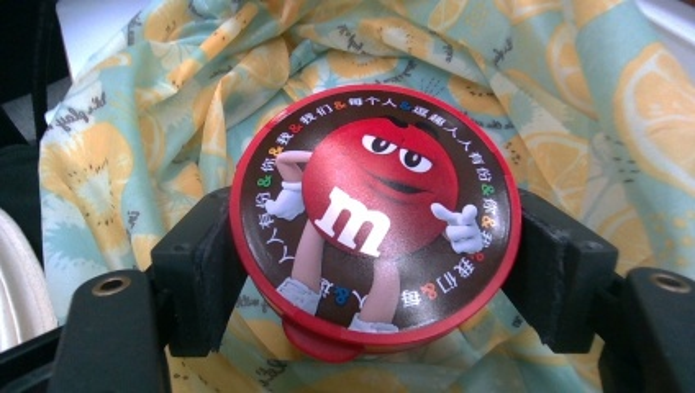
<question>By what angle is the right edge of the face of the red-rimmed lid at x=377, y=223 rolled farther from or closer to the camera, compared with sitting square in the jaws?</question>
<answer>1° farther.</answer>
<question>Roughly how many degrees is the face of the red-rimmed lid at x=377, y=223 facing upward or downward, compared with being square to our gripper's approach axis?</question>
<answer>43° up.</answer>
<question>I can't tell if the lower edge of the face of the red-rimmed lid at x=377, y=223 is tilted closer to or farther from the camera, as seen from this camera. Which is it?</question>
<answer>Closer.</answer>
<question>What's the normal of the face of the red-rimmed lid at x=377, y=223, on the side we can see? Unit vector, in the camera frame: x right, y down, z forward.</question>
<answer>x=0.03, y=-0.42, z=-0.91</answer>
